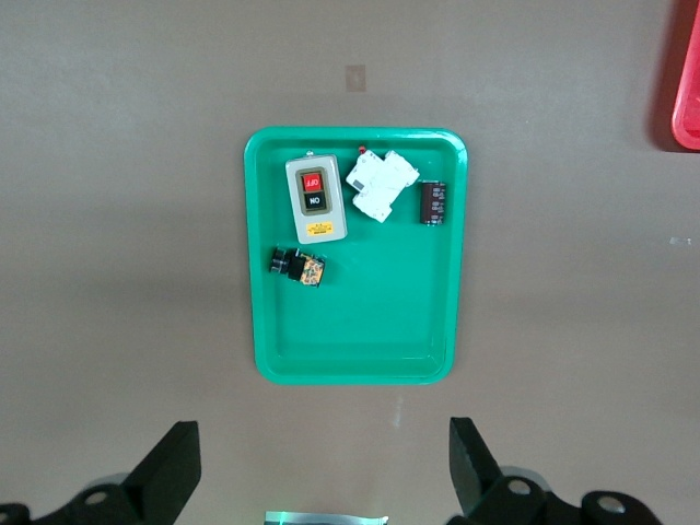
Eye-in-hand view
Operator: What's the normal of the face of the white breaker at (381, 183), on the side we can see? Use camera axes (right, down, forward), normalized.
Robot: x=0.03, y=0.24, z=-0.97
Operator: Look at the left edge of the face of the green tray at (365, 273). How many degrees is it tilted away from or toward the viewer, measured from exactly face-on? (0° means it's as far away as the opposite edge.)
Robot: toward by 3 degrees
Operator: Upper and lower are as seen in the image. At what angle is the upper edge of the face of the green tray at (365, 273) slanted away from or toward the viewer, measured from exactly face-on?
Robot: toward by 17 degrees
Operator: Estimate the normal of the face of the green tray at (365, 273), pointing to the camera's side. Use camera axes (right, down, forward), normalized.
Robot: x=0.01, y=0.27, z=-0.96
